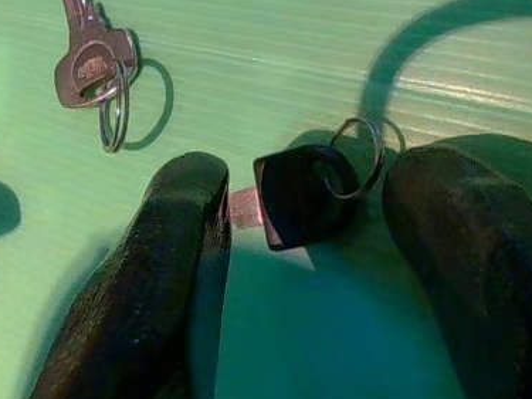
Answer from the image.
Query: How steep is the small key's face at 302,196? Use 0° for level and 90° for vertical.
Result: 30 degrees
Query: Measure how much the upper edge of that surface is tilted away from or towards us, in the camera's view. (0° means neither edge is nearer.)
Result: 3 degrees away from us
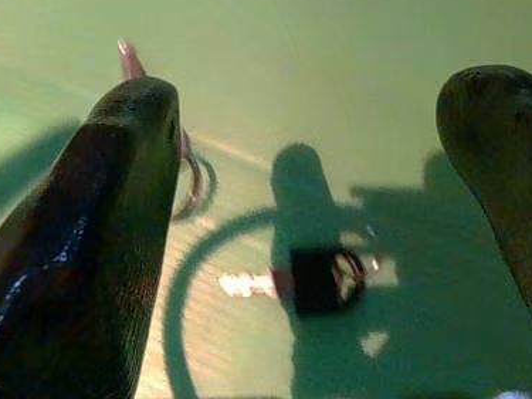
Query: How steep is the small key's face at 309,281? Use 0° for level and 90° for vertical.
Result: 3 degrees
